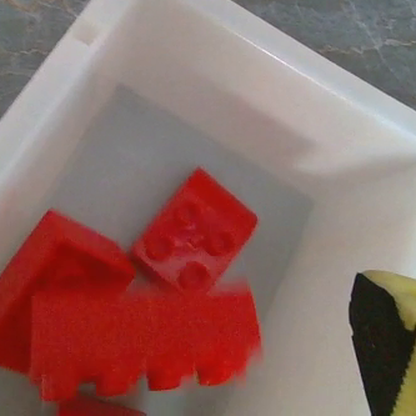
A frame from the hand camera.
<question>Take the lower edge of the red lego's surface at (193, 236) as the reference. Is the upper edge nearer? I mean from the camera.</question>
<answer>nope</answer>
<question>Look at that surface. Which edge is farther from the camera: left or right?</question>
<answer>right</answer>
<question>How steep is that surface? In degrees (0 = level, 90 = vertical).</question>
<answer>6 degrees</answer>
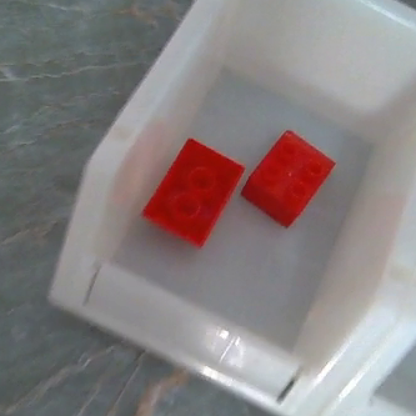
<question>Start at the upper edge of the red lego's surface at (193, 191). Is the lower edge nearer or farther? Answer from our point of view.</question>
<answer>nearer</answer>
